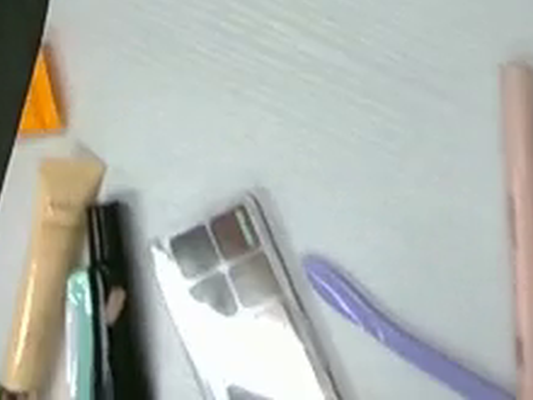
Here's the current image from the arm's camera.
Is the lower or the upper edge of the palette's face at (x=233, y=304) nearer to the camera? upper
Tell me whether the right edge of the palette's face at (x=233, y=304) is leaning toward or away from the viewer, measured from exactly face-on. toward
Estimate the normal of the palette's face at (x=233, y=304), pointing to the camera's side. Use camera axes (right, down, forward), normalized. x=-0.32, y=0.19, z=-0.93
